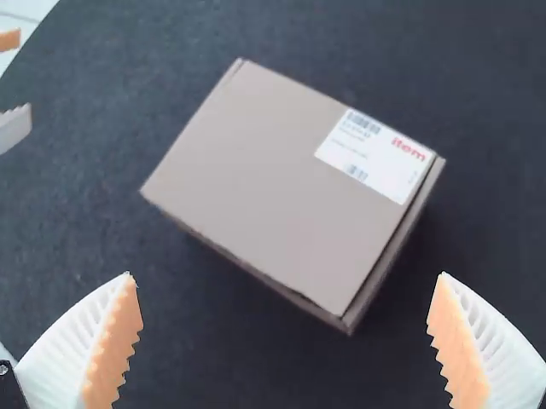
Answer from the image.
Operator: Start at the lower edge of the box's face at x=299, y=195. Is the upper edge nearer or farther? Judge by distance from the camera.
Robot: farther
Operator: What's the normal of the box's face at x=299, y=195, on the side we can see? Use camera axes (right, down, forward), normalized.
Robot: [-0.17, -0.33, -0.93]
